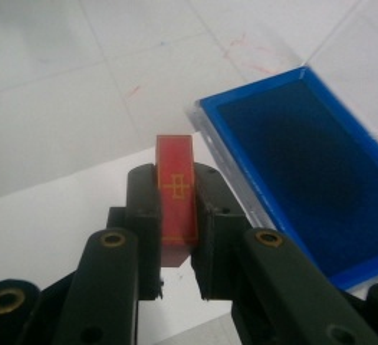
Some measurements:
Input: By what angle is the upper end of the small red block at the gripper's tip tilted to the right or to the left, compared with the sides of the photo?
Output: 2 deg left.
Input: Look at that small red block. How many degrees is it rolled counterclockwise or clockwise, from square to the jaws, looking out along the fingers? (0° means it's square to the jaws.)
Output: 0 deg.
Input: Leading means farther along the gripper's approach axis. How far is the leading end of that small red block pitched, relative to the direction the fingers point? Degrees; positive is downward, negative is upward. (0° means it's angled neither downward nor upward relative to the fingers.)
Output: -47
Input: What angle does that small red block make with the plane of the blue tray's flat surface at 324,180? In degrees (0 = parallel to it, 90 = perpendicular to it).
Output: 4 deg.
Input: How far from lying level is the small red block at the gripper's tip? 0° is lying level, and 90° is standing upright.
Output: 4 deg.
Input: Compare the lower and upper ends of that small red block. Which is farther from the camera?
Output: Upper.
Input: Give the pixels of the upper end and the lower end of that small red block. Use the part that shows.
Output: 174,135 and 179,266
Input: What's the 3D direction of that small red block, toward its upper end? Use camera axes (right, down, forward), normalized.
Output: [-0.06, -0.91, 0.42]
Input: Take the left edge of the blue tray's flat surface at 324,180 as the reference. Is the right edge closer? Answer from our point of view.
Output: No.
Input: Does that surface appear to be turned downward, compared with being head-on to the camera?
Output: No.
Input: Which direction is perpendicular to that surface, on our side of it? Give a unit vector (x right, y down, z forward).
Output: [0.08, -0.48, -0.87]
